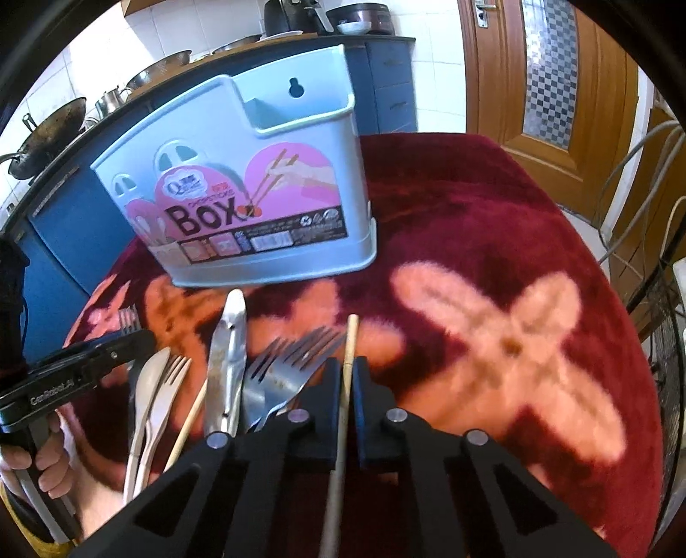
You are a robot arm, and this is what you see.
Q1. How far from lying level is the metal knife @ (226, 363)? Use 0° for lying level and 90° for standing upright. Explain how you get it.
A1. Ends: upper (238, 289); lower (220, 437)
Axis, lower to upper (right, down, forward): [-0.10, -0.72, 0.69]
Up: [-0.16, -0.69, -0.71]
Result: 2 degrees

